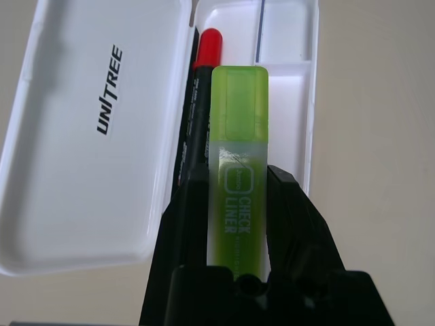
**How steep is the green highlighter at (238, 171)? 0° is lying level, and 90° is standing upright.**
2°.

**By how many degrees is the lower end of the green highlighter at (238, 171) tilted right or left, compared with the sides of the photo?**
1° right.

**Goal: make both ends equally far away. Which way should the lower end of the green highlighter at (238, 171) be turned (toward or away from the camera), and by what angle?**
Turn it 7° away from the camera.

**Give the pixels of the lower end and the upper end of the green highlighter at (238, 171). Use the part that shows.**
(239, 278) and (237, 65)

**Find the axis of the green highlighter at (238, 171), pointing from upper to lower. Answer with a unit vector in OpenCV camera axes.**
[0.00, 0.99, -0.13]

